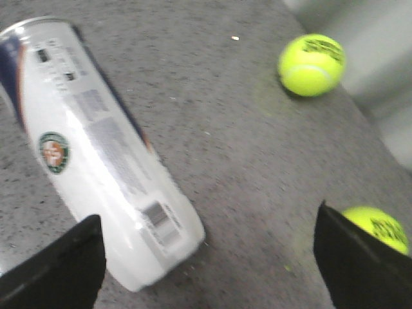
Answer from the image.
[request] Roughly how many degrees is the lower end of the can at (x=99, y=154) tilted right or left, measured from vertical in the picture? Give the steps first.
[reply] Ends: lower (x=173, y=269); upper (x=14, y=24)
Result: 33° right
